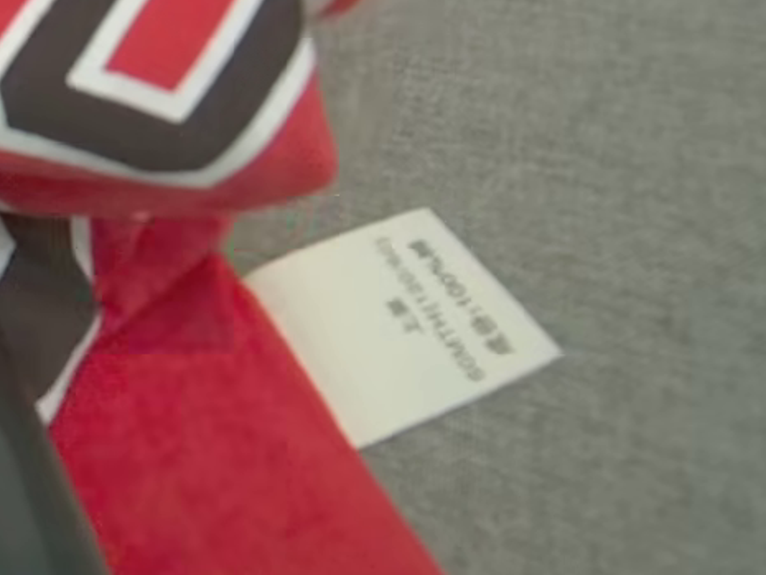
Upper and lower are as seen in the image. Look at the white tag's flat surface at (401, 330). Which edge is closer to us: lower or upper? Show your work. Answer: Normal (right, down, forward): (0.32, -0.47, -0.82)
Result: lower
